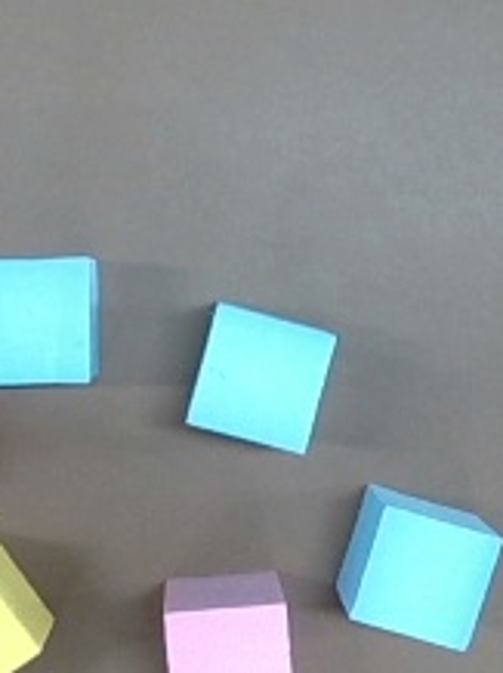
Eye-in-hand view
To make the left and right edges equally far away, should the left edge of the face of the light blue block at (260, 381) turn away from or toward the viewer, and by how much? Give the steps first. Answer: Normal (right, down, forward): [-0.02, 0.03, -1.00]
Result: turn it 1 deg toward the viewer
